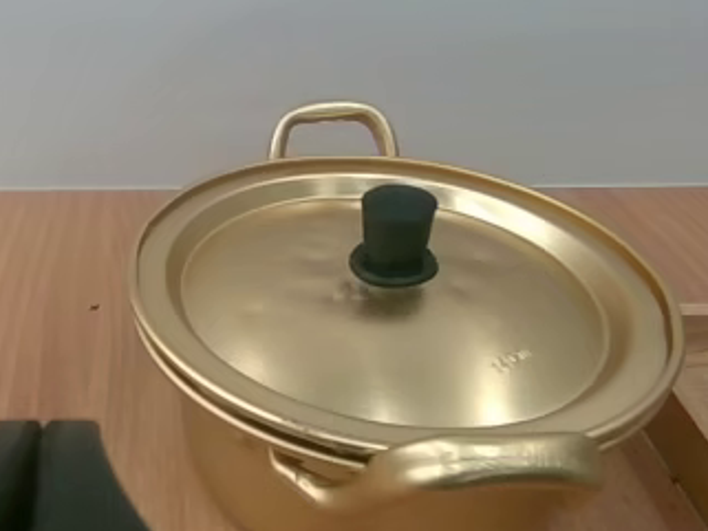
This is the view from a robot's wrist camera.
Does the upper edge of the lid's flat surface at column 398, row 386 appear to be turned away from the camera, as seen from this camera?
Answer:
Yes.
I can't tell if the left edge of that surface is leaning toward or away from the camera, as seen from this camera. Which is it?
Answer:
Toward.
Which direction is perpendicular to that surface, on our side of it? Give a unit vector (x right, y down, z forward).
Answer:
[0.08, -0.86, -0.51]
